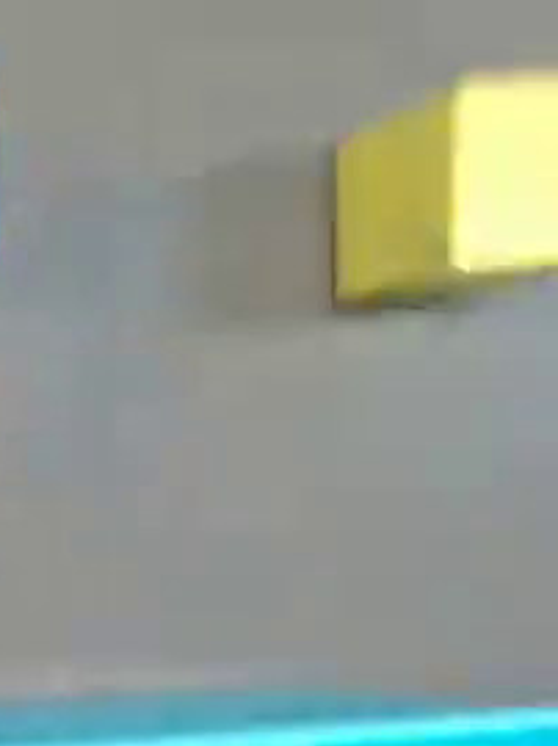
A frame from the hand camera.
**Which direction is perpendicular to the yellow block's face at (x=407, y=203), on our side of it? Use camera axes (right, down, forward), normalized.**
x=-0.83, y=0.02, z=-0.56

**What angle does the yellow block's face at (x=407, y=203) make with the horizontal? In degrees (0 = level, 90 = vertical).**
90 degrees.

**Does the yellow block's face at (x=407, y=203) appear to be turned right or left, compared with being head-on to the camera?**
Left.

